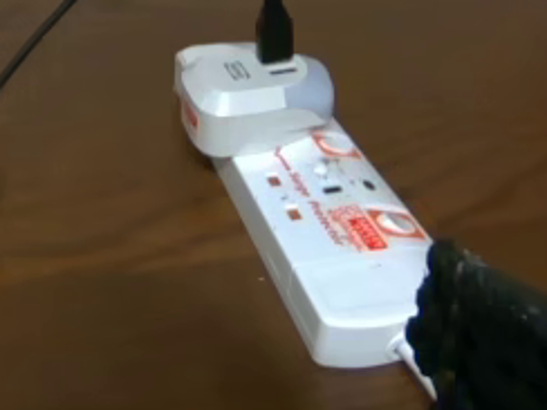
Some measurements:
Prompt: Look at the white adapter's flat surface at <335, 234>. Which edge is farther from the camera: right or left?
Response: right

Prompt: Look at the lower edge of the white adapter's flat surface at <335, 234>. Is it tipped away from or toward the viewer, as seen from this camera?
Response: toward

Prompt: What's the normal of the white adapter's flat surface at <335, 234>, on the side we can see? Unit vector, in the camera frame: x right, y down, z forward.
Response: (0.07, -0.73, -0.68)

